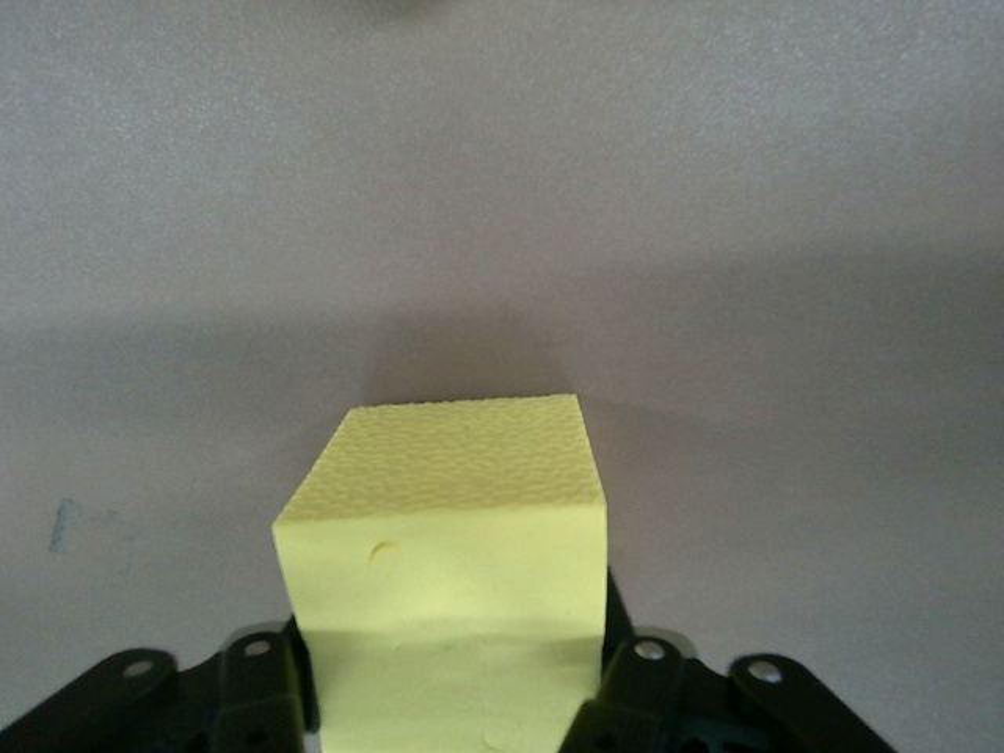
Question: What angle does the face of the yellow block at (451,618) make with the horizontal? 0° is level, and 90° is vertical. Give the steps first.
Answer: Normal (right, down, forward): x=-0.01, y=0.27, z=-0.96
Up: x=-0.04, y=0.27, z=-0.96
Result: 2 degrees

